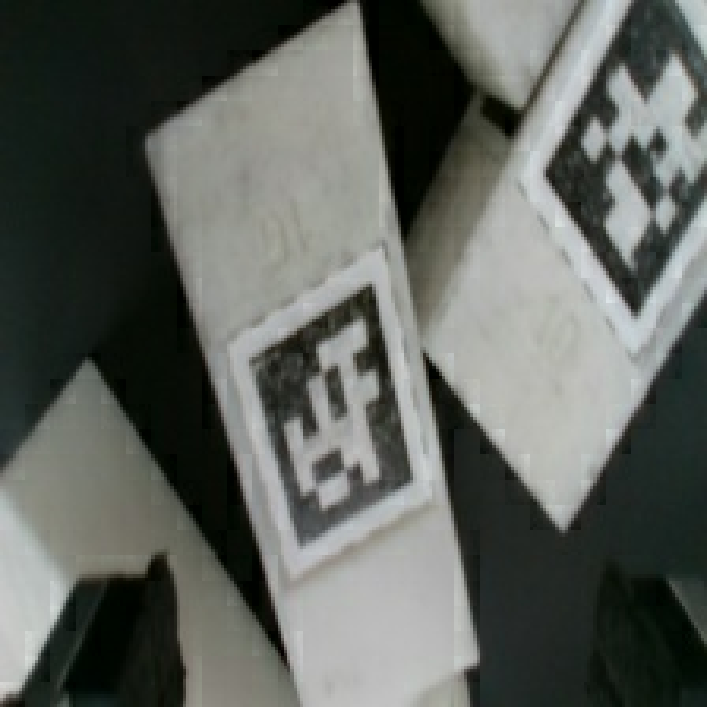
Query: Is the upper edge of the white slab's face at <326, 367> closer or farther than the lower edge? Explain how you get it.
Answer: Normal (right, down, forward): (0.02, 0.35, -0.94)
Result: Closer.
